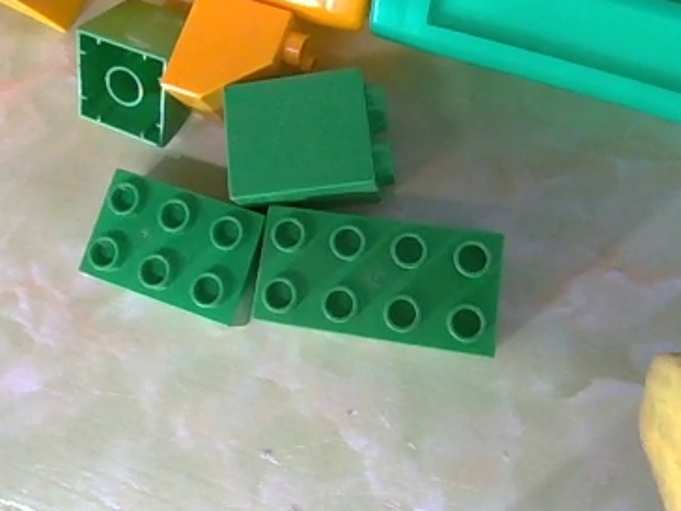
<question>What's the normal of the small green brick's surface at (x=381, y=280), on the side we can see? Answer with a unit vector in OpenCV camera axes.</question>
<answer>x=-0.12, y=-0.10, z=-0.99</answer>
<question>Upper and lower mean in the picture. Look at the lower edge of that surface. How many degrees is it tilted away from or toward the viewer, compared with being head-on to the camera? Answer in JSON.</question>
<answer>{"direction": "toward", "degrees": 4}</answer>
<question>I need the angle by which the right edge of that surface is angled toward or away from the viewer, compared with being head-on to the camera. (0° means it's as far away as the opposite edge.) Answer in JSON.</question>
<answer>{"direction": "toward", "degrees": 4}</answer>
